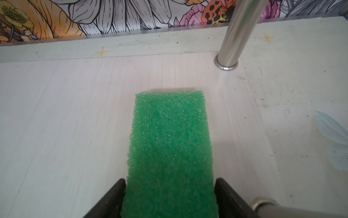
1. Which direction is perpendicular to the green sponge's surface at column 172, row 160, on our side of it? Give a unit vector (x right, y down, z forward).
[-0.02, -0.47, -0.88]
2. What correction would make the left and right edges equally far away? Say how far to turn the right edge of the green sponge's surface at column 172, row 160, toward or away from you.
Turn it away from me by 2°
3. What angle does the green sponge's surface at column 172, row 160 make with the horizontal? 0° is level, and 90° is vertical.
1°
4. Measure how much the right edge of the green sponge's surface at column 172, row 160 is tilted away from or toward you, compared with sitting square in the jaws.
Toward me by 3°
